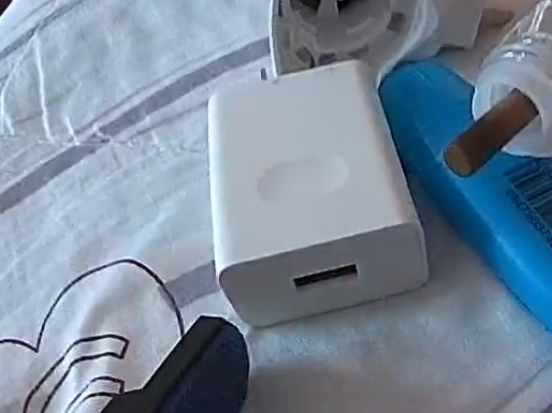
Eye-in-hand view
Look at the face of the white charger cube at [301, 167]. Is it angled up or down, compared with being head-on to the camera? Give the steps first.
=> Normal (right, down, forward): x=-0.27, y=-0.60, z=-0.75
Result: Up
